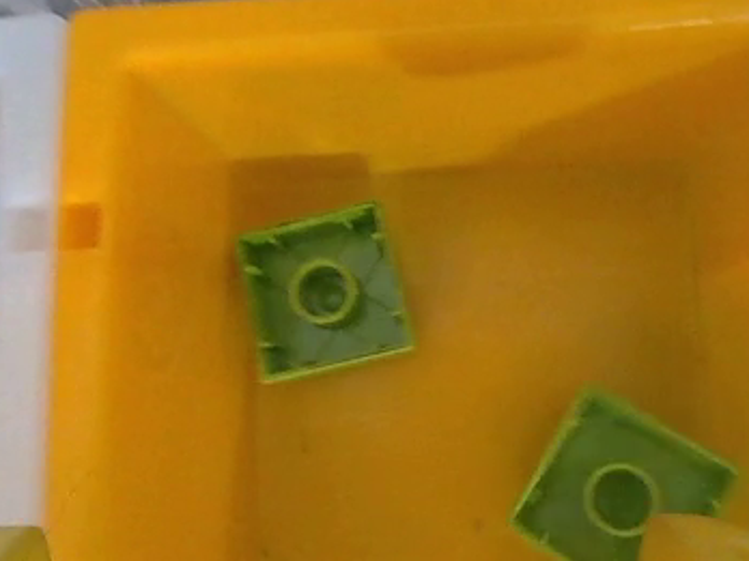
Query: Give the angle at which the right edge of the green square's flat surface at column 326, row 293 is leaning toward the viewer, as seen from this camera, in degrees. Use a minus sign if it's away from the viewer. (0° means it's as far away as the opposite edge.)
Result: 8
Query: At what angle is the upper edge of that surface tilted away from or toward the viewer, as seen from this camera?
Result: away from the viewer by 1°
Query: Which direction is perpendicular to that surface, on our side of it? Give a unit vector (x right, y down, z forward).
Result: (-0.09, -0.04, -1.00)
